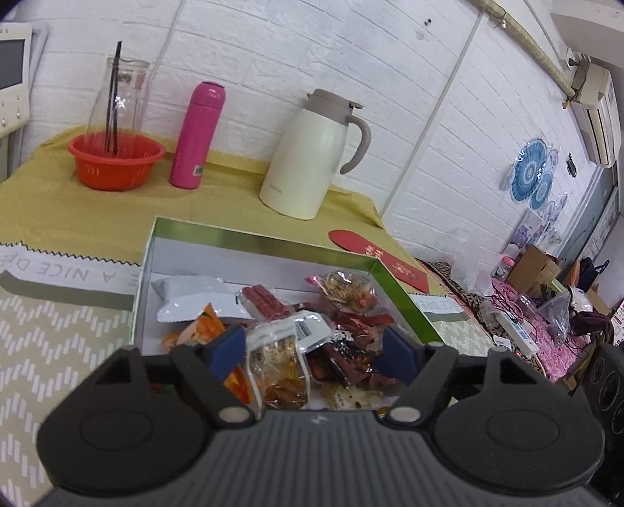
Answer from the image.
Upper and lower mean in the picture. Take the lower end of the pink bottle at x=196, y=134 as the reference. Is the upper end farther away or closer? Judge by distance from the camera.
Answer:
Closer
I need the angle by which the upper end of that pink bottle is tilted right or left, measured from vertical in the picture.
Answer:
Right by 16 deg
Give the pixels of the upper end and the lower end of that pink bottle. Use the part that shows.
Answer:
x=213, y=82 and x=183, y=188
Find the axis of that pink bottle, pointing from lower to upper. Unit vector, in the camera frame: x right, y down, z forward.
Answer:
x=0.36, y=-0.84, z=-0.41
